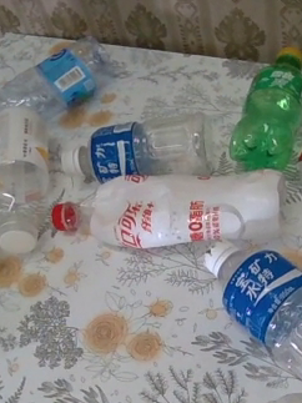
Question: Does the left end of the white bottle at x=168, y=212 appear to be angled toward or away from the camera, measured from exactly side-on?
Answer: Away.

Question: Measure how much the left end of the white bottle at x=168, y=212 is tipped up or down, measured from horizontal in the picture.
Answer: 5° down.

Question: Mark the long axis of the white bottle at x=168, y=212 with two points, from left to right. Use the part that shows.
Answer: x=52, y=223 and x=285, y=200

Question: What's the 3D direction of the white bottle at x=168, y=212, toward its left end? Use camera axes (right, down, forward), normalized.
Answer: (-0.91, 0.10, 0.40)

